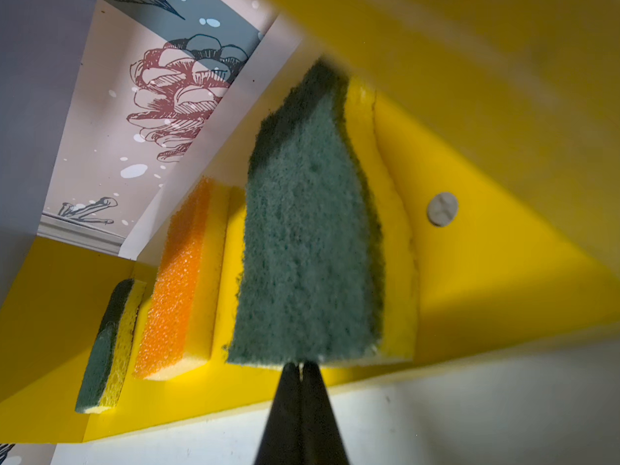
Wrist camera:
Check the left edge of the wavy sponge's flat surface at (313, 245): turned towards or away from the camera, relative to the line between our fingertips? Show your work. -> Normal (right, down, forward): (-0.73, -0.26, -0.63)
Line between the fingertips: (1.00, -0.01, 0.04)
Result: Away from the camera.
